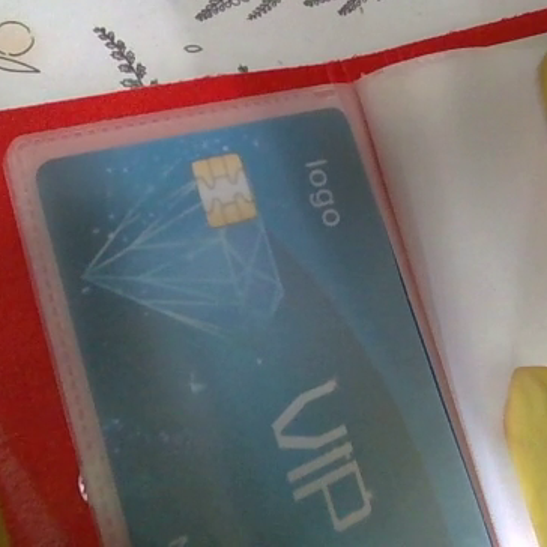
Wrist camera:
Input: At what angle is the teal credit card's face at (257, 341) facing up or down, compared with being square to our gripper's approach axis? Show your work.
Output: Normal (right, down, forward): (0.31, -0.11, -0.94)
Fingers: (-0.02, -0.56, 0.83)
Result: Up by 40°
